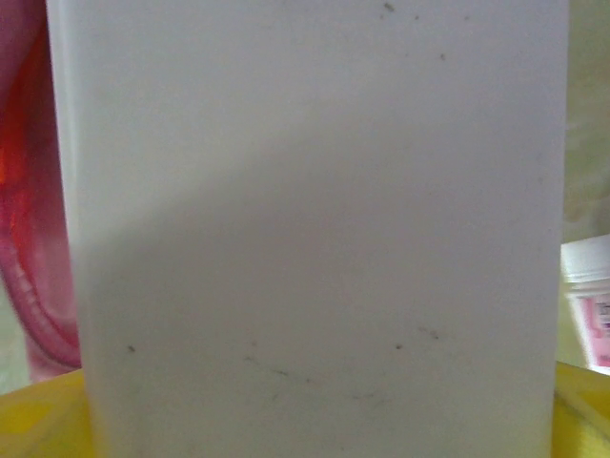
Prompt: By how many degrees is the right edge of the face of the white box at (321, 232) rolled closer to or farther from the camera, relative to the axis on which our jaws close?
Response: 1 deg farther

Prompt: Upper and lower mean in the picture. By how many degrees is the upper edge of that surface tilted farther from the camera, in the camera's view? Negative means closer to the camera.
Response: -5

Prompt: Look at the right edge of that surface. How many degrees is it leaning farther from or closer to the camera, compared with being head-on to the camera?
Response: 3 deg farther

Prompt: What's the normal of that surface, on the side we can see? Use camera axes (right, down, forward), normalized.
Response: x=0.00, y=0.08, z=-1.00

